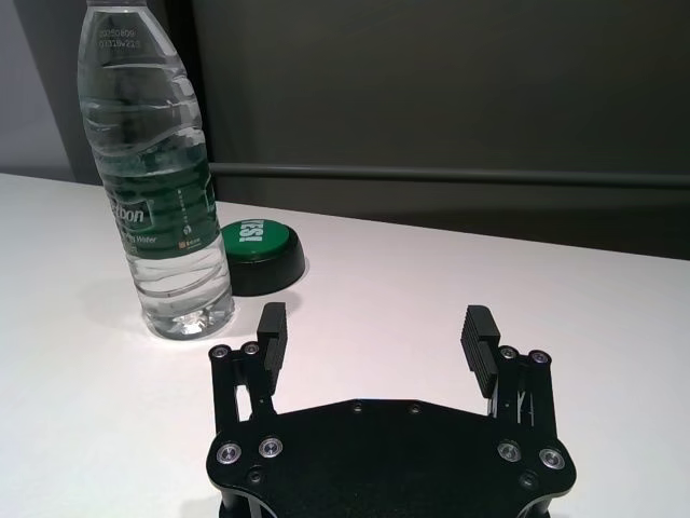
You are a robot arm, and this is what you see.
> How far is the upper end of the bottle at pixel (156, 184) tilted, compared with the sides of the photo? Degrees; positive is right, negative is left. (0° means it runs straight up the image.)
-13
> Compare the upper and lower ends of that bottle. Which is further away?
lower
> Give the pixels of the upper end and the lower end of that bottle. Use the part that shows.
(113, 0) and (193, 337)
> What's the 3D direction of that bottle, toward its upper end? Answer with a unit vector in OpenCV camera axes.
(-0.02, -0.88, -0.48)
